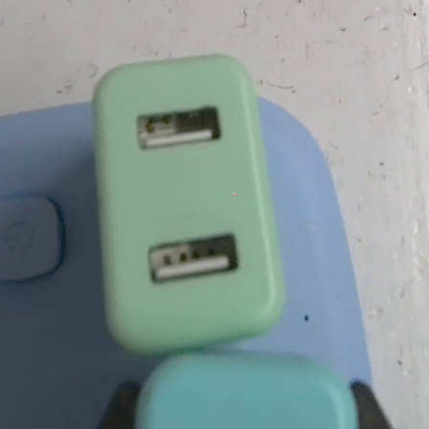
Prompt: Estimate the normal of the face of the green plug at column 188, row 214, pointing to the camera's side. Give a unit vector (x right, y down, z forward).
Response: (0.06, -0.11, -0.99)

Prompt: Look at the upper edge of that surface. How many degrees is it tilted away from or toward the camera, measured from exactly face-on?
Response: 7° away from the camera.

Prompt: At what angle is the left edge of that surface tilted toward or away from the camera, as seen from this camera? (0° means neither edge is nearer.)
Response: 1° toward the camera.

